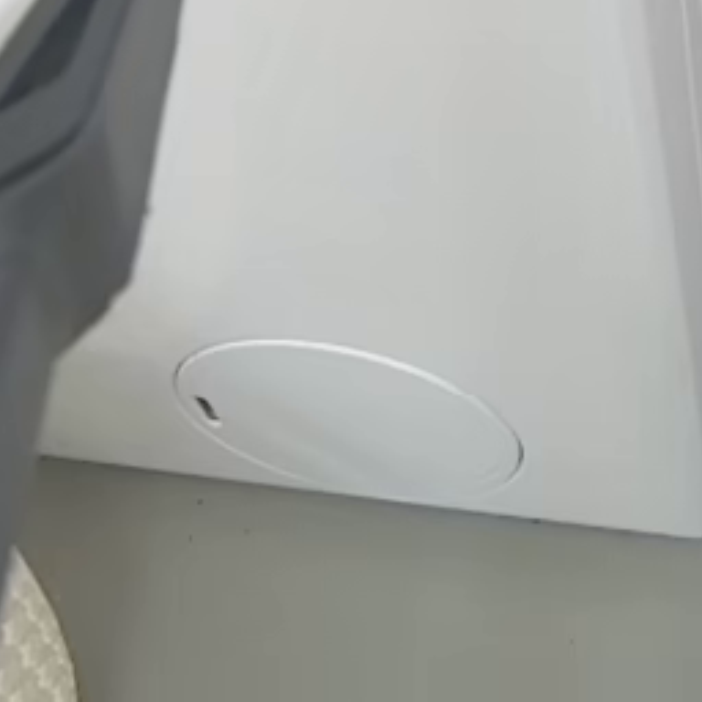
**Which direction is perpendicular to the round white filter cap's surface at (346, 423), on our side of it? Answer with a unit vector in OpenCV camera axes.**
[-0.22, 0.89, -0.39]

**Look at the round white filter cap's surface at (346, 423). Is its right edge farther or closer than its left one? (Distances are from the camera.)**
Closer.

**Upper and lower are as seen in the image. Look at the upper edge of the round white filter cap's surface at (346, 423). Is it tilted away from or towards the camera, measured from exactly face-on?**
Towards.

